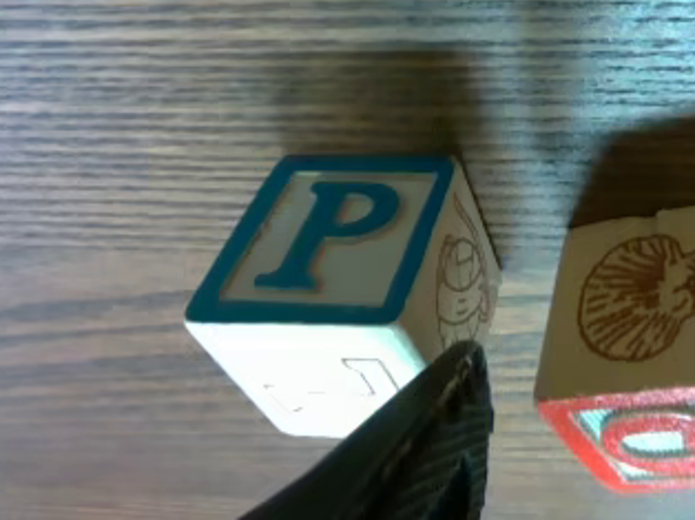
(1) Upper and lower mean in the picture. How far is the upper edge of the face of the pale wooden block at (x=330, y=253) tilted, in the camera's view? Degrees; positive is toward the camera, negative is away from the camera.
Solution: -39
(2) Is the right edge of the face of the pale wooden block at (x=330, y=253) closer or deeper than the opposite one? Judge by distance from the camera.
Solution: Closer
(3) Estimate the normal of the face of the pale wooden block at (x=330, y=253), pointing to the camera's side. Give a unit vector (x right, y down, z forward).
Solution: [-0.33, -0.58, -0.74]
